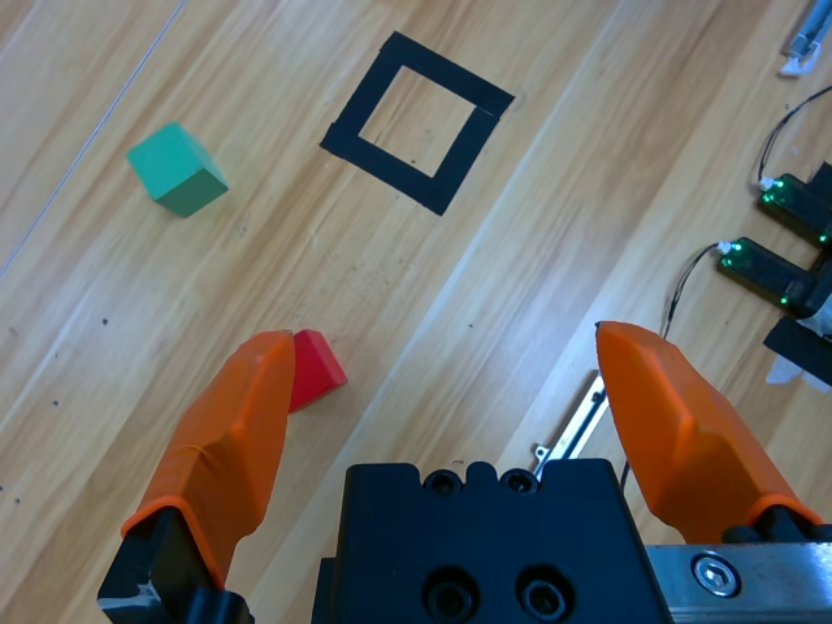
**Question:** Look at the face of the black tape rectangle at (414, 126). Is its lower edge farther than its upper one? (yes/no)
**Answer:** No

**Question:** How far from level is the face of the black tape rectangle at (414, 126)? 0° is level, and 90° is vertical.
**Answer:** 0°

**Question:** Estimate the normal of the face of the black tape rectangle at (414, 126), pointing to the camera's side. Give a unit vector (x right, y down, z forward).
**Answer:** [-0.06, -0.11, -0.99]

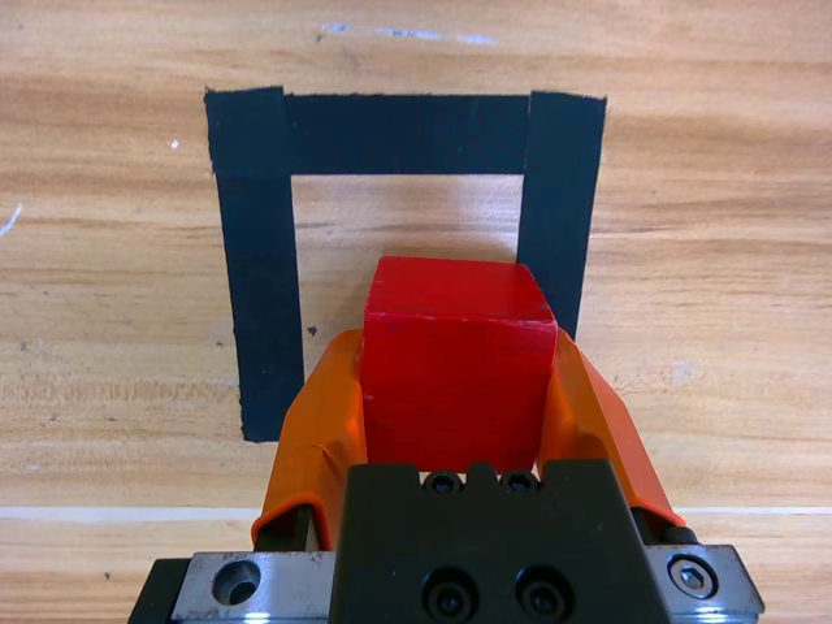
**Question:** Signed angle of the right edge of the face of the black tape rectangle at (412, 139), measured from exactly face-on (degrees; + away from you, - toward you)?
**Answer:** 1

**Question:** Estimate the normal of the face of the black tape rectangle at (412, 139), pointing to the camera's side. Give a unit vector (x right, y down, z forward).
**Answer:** [0.02, 0.33, -0.94]

